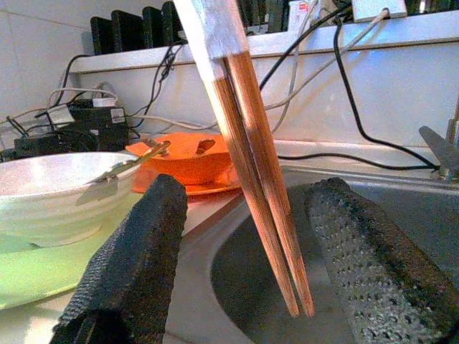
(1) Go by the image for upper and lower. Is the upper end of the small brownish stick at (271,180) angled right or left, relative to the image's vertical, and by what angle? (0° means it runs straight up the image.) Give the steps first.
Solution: Ends: upper (234,53); lower (311,315)
Result: 16 degrees left
